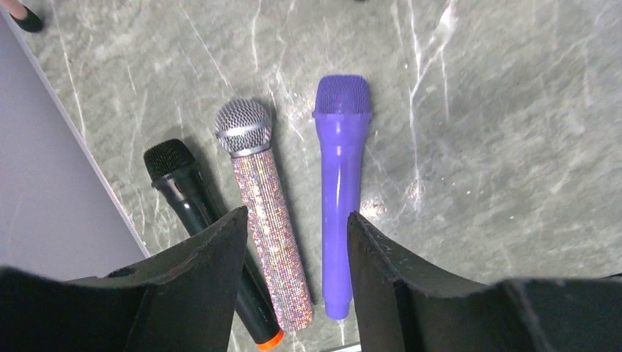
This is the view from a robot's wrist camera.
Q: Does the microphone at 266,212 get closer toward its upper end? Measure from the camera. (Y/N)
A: Y
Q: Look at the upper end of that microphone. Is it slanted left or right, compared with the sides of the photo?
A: Left.
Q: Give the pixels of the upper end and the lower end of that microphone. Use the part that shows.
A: 234,99 and 300,329
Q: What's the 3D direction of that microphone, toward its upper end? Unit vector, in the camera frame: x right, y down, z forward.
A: [-0.23, -0.94, -0.25]
